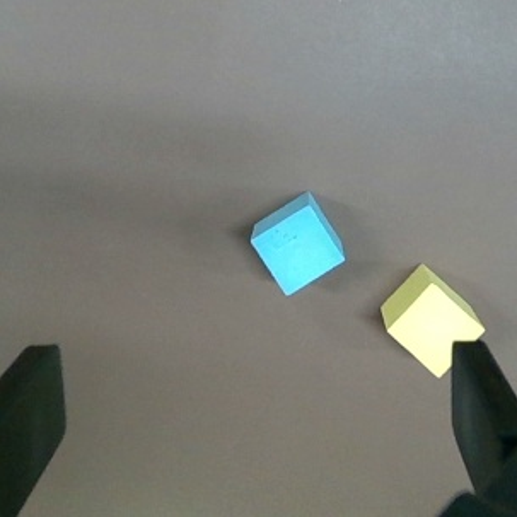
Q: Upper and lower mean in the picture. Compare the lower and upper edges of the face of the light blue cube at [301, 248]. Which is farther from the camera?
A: the lower edge
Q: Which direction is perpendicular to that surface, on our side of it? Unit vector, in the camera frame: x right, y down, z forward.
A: x=-0.09, y=0.29, z=-0.95
